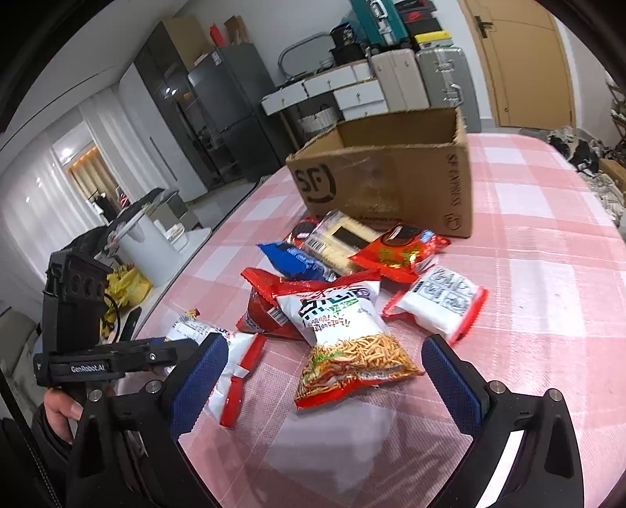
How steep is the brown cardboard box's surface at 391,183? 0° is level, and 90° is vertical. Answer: 89°
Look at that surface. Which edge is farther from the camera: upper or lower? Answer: lower
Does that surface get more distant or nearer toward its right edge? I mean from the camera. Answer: nearer
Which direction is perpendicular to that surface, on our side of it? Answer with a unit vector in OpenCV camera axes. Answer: (-0.51, 0.68, -0.52)
